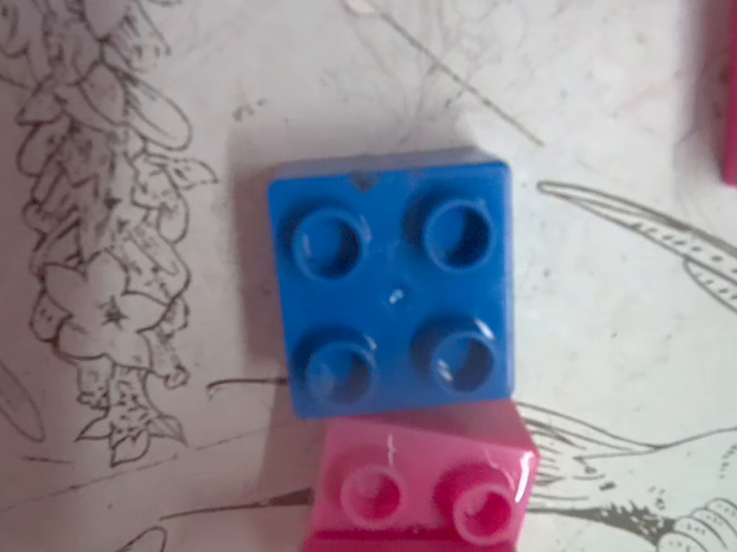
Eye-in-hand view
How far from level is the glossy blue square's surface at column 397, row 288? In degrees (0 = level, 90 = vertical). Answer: 2°
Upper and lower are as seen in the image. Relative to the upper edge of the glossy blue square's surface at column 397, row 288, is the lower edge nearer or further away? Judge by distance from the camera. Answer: further away
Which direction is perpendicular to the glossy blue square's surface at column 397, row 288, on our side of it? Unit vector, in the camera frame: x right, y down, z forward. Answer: x=-0.01, y=0.28, z=-0.96
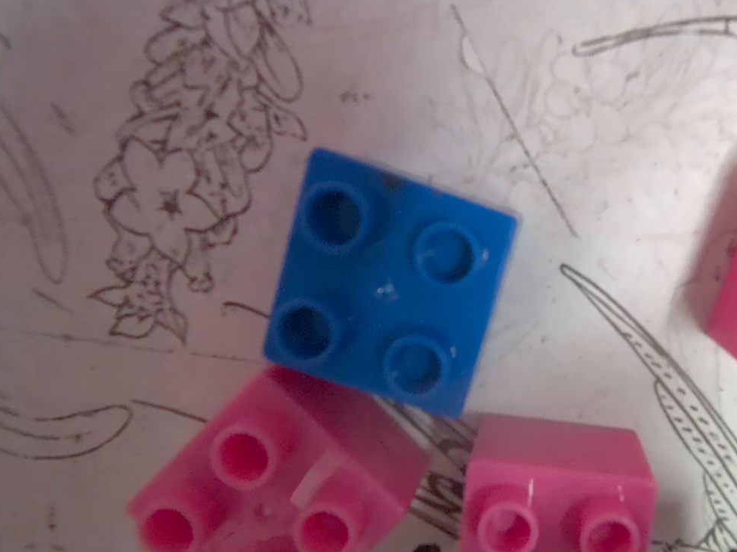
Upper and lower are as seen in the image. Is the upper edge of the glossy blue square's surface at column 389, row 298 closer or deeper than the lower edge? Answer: closer
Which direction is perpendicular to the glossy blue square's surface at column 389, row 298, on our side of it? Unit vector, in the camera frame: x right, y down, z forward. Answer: x=-0.29, y=0.10, z=-0.95
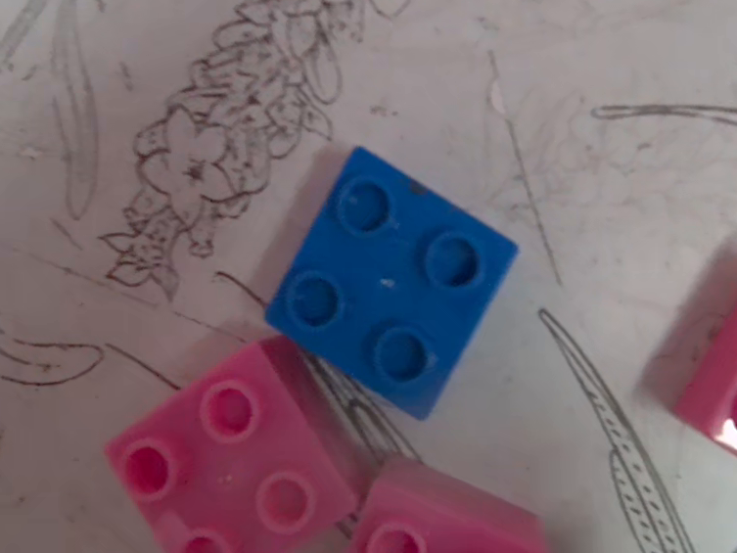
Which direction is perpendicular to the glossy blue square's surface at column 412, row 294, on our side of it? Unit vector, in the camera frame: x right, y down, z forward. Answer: x=-0.17, y=-0.02, z=-0.99
